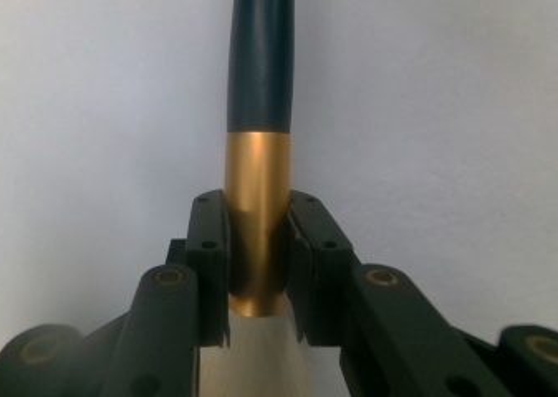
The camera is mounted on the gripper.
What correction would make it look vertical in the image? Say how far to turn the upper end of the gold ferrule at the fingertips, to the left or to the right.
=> 0°
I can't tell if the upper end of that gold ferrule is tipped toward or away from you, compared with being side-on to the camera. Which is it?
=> Toward me
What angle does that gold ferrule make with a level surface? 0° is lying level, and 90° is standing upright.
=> 5°
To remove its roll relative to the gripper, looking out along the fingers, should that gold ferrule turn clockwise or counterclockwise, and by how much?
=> Turn it 1° clockwise
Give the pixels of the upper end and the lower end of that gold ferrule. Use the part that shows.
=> <258, 131> and <257, 316>
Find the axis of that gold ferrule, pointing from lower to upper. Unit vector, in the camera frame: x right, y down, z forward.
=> (0.01, -0.99, -0.14)
